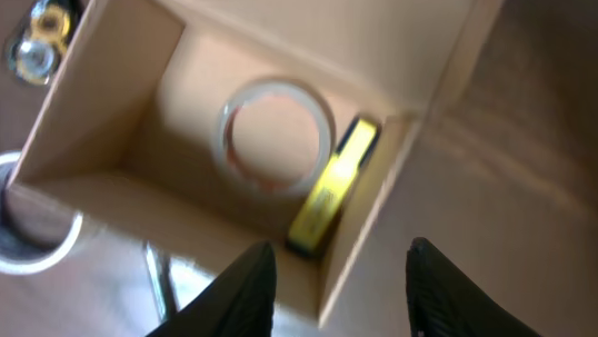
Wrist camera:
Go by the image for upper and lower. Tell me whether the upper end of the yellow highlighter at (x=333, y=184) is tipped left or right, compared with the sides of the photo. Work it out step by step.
Ends: upper (x=369, y=120); lower (x=295, y=251)
Result: Right
